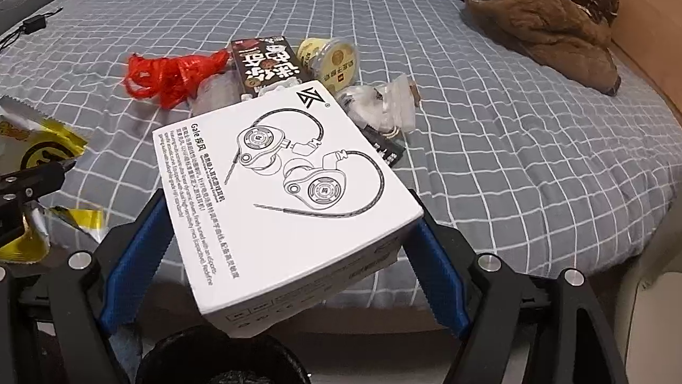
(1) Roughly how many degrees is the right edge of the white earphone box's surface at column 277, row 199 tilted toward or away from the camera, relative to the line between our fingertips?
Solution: 1 degree toward.
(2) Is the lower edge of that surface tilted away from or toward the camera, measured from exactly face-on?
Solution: Toward.
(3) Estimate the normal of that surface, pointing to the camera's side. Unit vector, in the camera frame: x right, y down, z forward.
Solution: (0.10, -0.51, -0.85)
